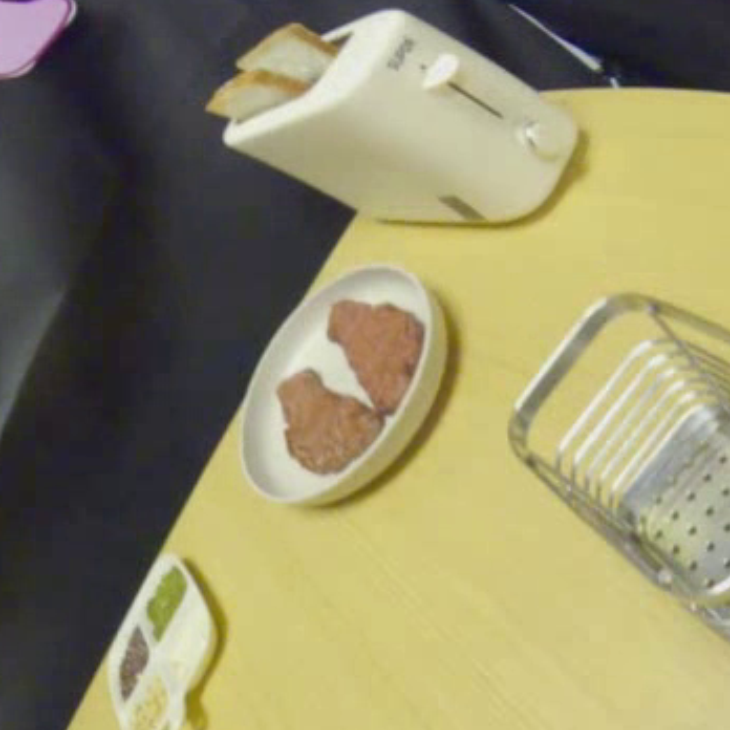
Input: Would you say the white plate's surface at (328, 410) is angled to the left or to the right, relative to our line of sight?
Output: To the left
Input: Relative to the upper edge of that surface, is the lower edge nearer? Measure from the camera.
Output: Yes
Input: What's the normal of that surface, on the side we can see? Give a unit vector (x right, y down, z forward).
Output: (-0.73, -0.42, -0.54)
